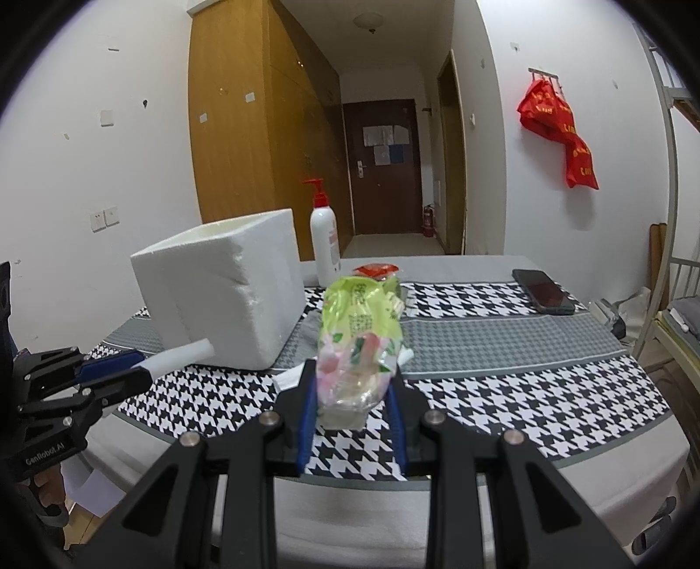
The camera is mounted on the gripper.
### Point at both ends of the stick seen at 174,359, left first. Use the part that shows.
137,372 and 213,346

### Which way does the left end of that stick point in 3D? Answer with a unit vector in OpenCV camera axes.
(-0.77, 0.23, -0.59)

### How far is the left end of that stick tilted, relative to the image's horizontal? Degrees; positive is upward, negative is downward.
-19

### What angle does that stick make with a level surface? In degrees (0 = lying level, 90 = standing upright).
6°.

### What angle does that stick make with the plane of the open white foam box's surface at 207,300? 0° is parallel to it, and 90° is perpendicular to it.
45°.

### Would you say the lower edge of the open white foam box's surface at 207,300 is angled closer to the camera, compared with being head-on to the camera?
Nope.

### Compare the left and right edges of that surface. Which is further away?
Left.

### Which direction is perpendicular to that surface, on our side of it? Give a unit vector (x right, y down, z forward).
(-0.11, 0.39, -0.92)

